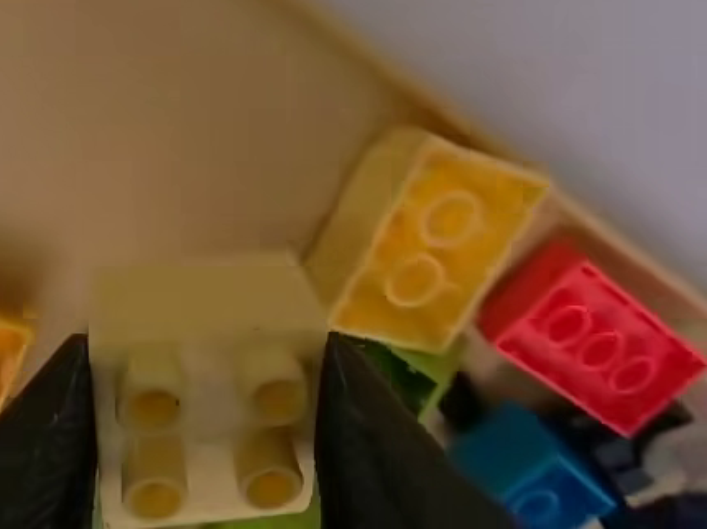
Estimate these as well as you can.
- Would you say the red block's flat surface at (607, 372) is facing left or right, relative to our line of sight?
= right
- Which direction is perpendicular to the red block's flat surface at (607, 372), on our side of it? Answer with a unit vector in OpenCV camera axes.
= x=0.35, y=0.52, z=-0.78
